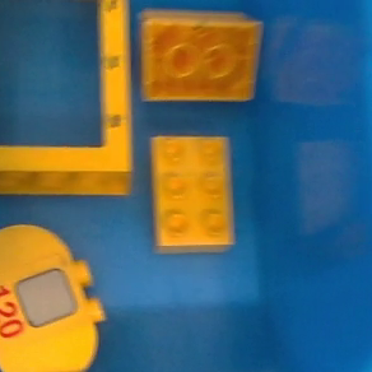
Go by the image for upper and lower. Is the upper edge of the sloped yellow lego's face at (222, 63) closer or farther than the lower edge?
closer

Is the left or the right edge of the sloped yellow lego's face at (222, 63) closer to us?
the left edge

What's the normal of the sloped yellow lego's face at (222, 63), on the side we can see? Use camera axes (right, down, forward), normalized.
x=0.12, y=0.39, z=-0.91

